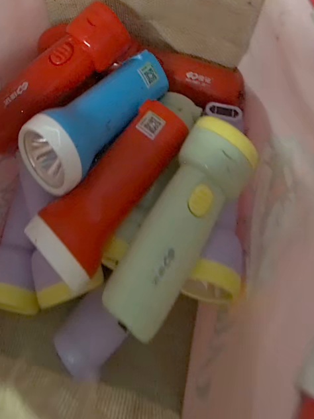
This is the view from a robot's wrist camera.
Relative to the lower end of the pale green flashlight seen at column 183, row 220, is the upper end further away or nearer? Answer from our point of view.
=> further away
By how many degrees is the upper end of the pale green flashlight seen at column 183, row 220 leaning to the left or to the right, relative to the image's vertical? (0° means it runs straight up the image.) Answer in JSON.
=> {"direction": "right", "degrees": 29}
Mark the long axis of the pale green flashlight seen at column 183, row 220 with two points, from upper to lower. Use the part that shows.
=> column 235, row 126 and column 124, row 328
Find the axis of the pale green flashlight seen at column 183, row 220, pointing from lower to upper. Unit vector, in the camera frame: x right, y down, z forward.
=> [0.56, -0.81, 0.18]
